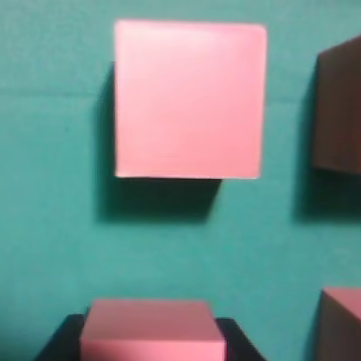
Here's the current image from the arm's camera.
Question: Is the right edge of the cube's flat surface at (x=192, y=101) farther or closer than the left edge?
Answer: Farther

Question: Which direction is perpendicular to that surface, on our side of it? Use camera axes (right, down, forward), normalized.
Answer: (0.12, 0.16, -0.98)

